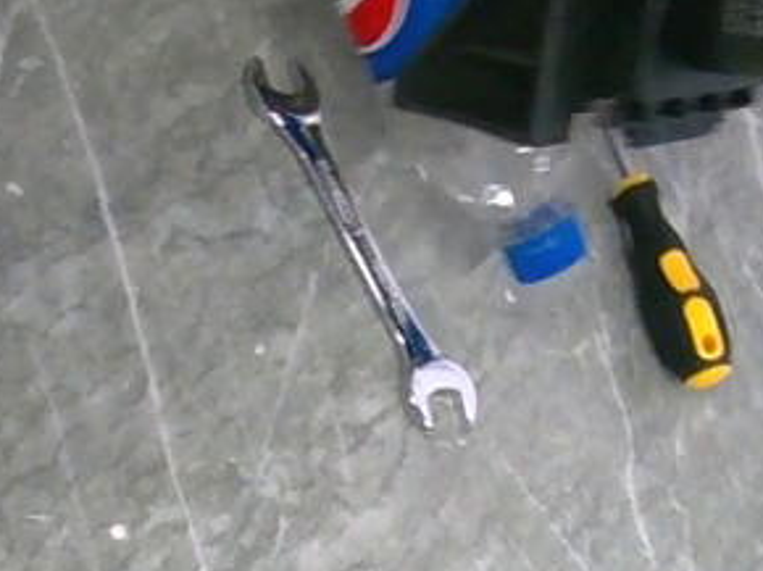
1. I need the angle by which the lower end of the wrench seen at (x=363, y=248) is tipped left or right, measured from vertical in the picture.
Right by 28 degrees
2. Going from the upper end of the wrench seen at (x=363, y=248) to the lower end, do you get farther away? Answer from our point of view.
No
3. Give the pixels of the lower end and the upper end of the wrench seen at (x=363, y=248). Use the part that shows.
(x=459, y=432) and (x=260, y=52)
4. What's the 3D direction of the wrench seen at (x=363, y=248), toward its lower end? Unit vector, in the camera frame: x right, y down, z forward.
x=0.47, y=0.86, z=-0.18
